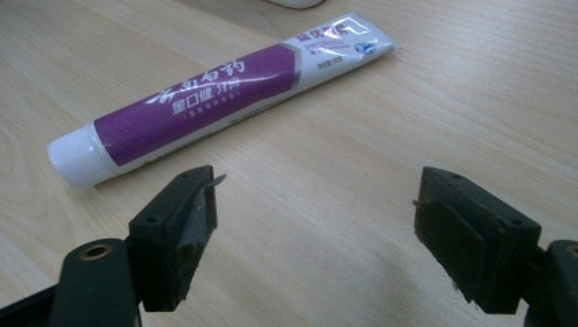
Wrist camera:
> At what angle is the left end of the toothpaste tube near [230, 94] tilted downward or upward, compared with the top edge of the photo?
downward by 24°
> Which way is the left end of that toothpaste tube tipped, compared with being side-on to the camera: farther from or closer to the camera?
closer to the camera
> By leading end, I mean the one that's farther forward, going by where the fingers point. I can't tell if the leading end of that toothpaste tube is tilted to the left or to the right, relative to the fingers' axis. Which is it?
to the right
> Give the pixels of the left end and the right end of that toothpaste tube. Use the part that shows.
[58, 172] and [388, 23]
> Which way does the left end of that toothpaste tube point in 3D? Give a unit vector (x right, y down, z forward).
(-0.84, 0.47, -0.27)
